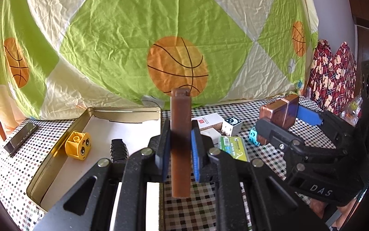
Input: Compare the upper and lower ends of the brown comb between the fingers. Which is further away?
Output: The lower end.
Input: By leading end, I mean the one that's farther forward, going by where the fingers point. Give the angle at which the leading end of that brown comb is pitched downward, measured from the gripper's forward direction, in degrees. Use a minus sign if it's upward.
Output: -69
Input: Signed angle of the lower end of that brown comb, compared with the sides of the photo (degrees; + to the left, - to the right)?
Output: 1
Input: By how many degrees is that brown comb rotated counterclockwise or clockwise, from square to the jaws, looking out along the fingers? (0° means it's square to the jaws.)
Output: Clockwise by 1°.
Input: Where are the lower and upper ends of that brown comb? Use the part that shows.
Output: 179,198 and 182,87
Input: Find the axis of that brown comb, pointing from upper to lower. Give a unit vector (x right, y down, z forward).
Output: x=-0.02, y=1.00, z=0.10
